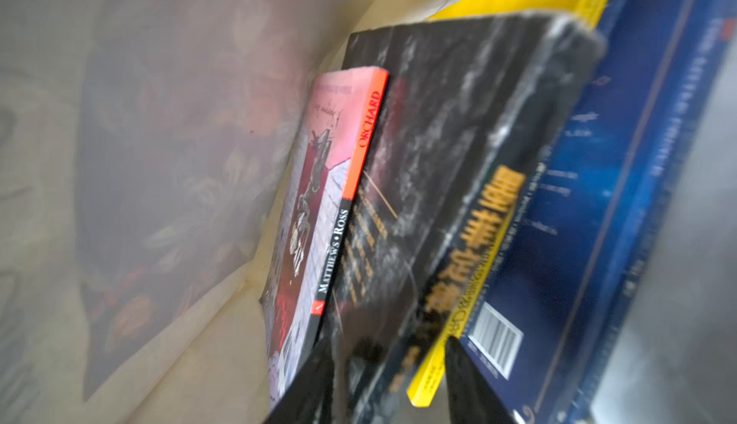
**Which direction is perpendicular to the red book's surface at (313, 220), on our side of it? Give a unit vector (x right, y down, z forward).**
[-0.86, -0.13, -0.50]

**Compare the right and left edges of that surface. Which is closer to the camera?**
Right.

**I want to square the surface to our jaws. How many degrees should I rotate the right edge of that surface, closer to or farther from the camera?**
Turn it farther from the camera by 57°.

